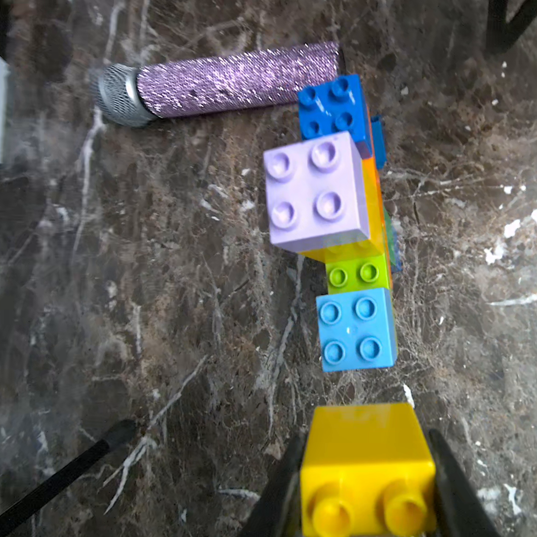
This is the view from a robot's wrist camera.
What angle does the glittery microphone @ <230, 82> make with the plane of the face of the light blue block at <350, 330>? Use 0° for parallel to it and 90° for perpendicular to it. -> 2 degrees
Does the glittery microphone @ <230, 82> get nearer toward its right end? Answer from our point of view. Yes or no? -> Yes
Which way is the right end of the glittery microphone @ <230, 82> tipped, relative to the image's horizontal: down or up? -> Up
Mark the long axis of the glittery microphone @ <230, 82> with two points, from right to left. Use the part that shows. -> <342, 63> and <98, 105>
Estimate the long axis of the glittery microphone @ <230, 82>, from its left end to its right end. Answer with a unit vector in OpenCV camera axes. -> [0.88, -0.03, -0.47]
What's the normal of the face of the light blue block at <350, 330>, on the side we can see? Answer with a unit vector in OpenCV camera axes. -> [-0.44, -0.09, -0.89]
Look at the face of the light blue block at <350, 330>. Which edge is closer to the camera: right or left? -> Right
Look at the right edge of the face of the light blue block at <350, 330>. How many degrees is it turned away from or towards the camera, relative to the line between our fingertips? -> Towards by 10 degrees
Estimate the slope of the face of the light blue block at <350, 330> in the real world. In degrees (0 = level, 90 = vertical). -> 3 degrees
